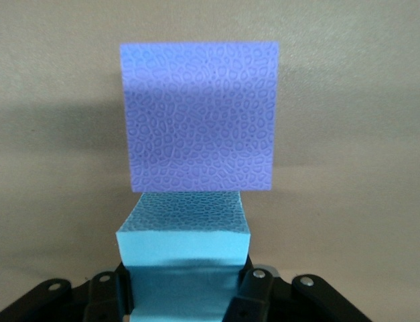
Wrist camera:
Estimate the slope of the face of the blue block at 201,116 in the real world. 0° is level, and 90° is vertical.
2 degrees

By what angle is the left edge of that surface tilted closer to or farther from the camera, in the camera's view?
2 degrees farther

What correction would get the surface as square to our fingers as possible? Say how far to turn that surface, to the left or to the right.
turn it 1 degree right

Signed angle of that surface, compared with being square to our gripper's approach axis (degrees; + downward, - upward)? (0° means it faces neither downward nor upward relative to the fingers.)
10

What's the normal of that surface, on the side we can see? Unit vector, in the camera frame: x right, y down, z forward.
[0.00, 0.28, -0.96]

